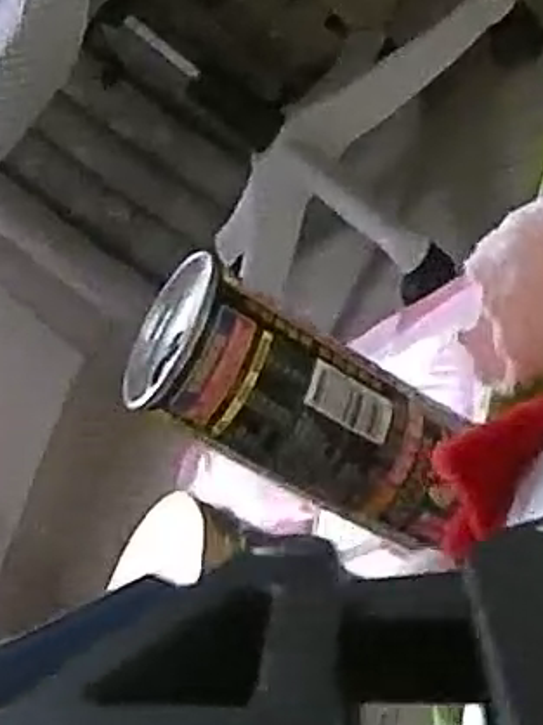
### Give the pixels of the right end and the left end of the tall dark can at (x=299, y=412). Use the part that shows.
(x=458, y=501) and (x=145, y=317)

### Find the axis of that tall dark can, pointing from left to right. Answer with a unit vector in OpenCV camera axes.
(0.82, 0.47, 0.33)

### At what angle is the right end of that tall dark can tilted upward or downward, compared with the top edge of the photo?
30 degrees downward.

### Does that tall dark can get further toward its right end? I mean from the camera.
Yes.

